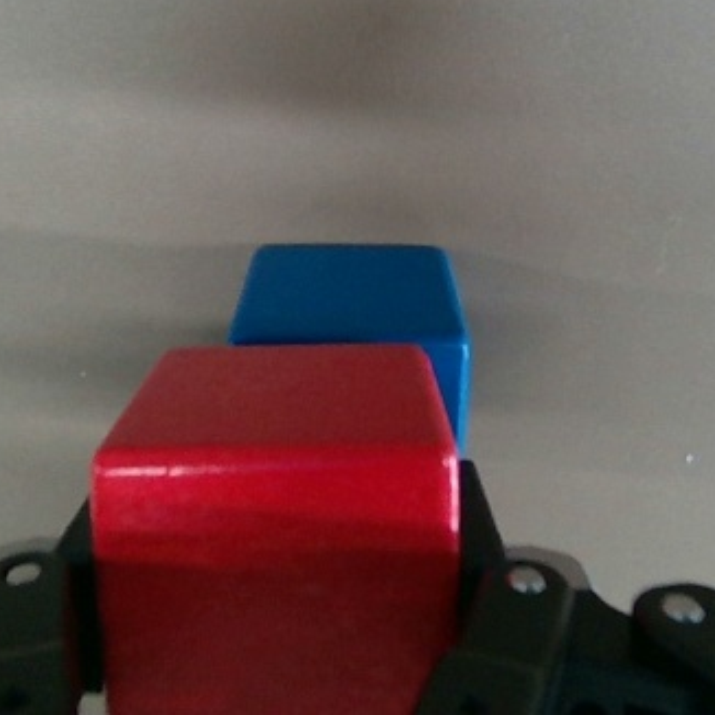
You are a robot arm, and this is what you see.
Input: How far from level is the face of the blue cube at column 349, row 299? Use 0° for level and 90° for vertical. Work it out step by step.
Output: Normal (right, down, forward): [0.02, -0.86, -0.51]
Up: [0.00, 0.50, -0.87]
Result: 89°
